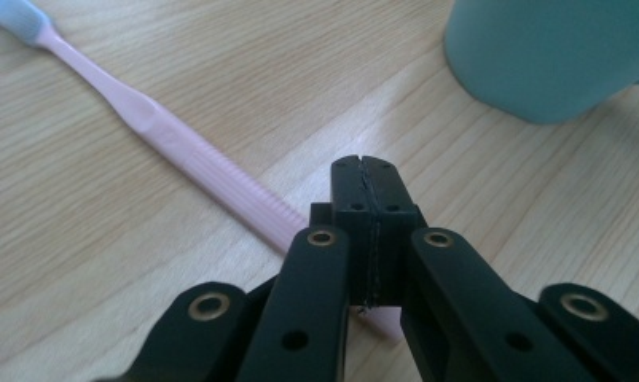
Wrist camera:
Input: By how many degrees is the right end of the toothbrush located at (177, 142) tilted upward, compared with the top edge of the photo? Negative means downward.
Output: -39
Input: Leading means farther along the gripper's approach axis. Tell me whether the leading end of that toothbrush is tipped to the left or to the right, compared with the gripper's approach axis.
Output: to the left
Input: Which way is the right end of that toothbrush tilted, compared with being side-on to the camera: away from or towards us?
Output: towards us
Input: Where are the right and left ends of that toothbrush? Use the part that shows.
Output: (296, 239) and (1, 0)
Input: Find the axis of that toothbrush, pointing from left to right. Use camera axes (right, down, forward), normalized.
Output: x=0.78, y=0.60, z=-0.18
